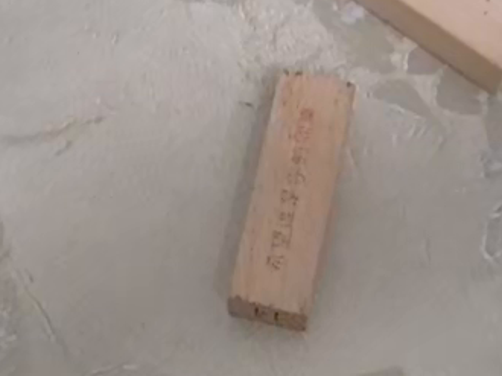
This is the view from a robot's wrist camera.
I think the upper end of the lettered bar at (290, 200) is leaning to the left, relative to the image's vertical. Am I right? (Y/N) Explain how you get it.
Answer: Ends: upper (313, 71); lower (267, 325)
Result: N
